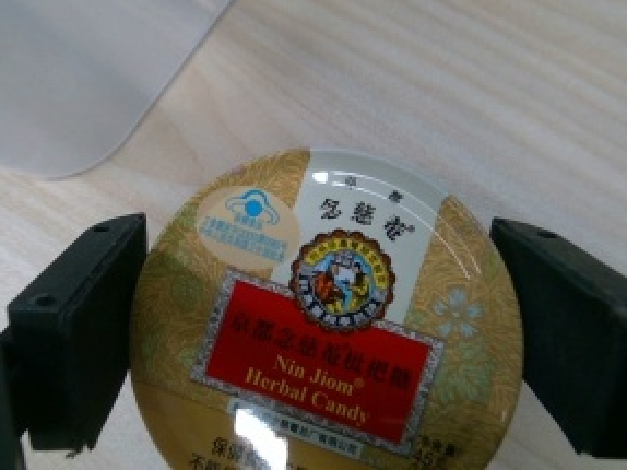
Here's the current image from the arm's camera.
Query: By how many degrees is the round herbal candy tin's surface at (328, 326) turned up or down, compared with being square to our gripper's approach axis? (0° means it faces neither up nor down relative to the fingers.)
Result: up by 23 degrees
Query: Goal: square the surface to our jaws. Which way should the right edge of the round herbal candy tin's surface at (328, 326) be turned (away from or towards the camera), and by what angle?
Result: turn it away from the camera by 4 degrees
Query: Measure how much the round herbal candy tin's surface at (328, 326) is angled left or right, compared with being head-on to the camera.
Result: right by 4 degrees
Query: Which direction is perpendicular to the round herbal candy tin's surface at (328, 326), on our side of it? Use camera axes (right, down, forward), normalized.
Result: (0.03, -0.03, -1.00)
